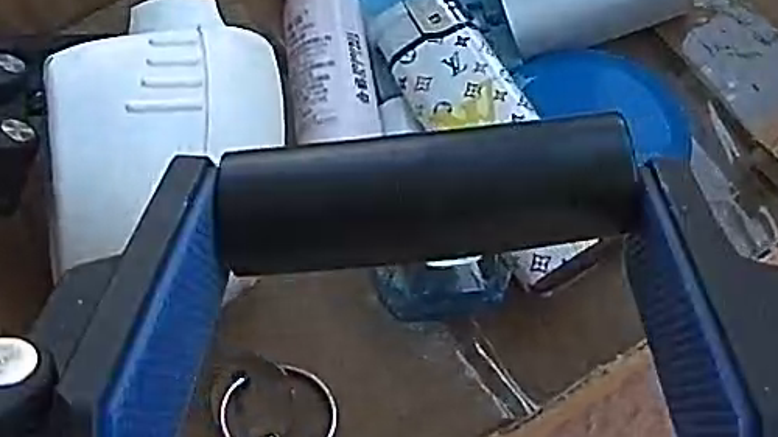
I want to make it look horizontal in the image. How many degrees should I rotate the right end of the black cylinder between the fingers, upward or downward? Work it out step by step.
Ends: right (x=638, y=173); left (x=216, y=224)
Result: turn it down by 7°
